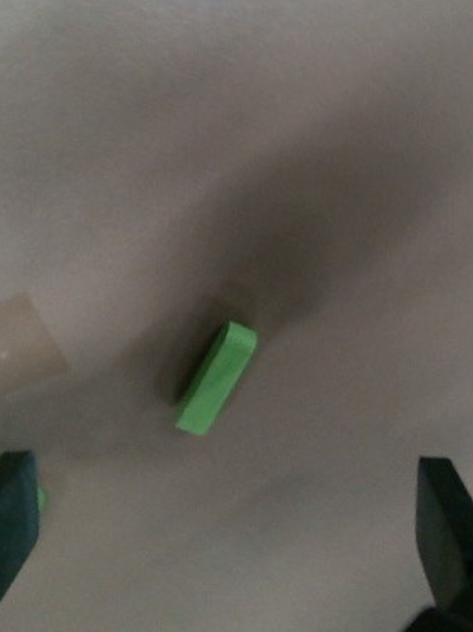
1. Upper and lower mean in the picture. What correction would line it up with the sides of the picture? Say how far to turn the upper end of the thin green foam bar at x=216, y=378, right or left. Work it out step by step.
Ends: upper x=244, y=326; lower x=187, y=433
Result: turn it 28 deg left
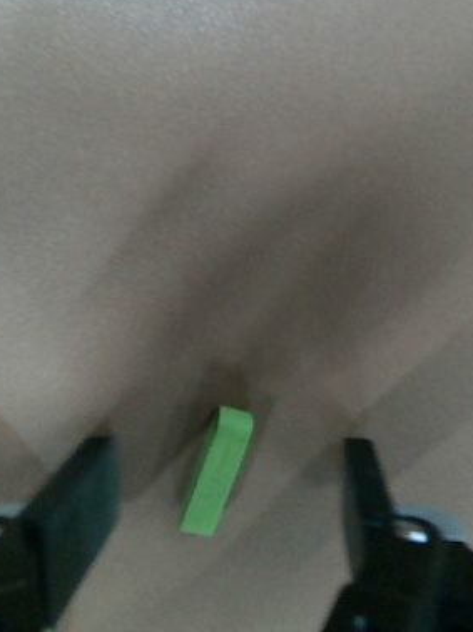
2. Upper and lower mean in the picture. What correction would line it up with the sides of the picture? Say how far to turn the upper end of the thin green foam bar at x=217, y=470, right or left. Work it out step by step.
Ends: upper x=237, y=408; lower x=195, y=535
Result: turn it 18 deg left
